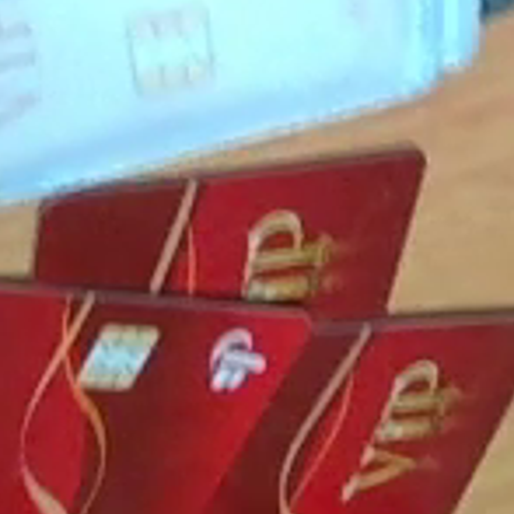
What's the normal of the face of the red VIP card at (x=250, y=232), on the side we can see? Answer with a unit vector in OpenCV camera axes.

(0.32, 0.71, -0.63)

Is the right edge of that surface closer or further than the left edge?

Further

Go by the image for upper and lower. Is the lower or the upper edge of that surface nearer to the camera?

Upper

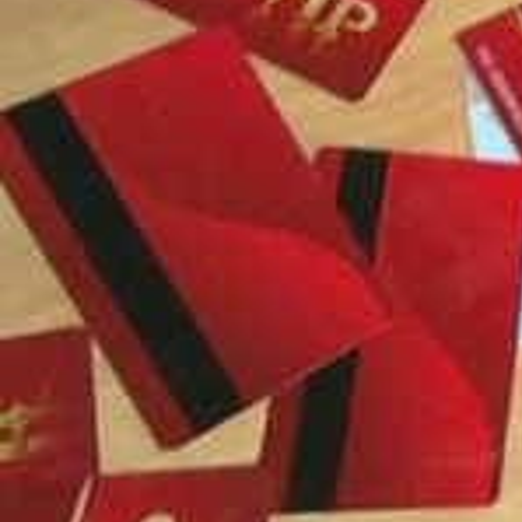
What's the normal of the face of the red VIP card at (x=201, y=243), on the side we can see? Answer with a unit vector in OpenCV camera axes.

(0.14, -0.15, -0.98)

